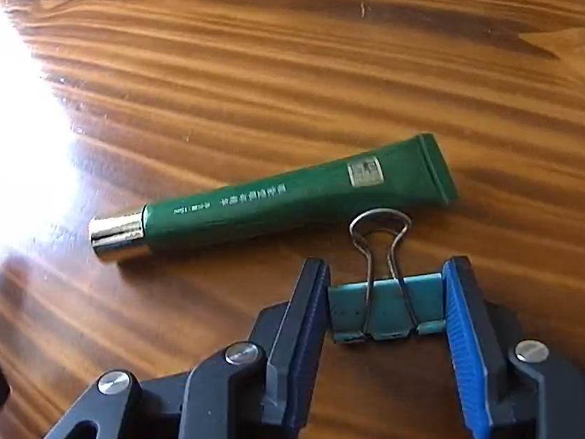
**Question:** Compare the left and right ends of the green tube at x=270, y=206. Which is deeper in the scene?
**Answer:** The left end.

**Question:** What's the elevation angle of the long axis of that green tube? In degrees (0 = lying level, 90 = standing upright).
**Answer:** 1°.

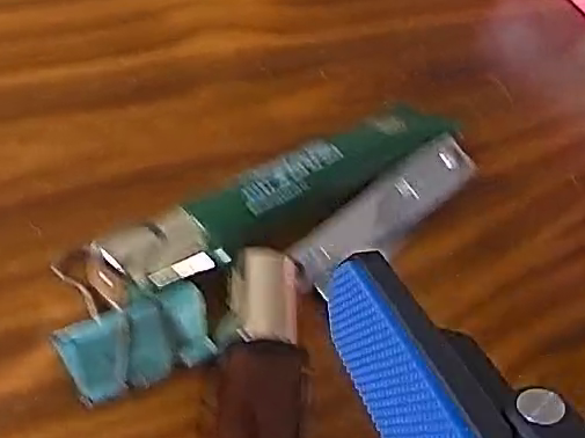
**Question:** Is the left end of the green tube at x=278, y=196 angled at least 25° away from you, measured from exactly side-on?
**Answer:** No.

